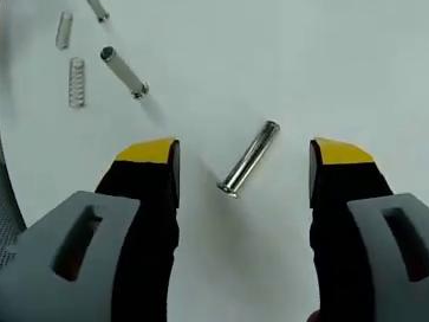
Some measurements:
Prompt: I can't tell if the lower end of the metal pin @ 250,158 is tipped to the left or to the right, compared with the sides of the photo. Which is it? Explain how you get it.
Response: Ends: lower 224,192; upper 275,122
Result: Left

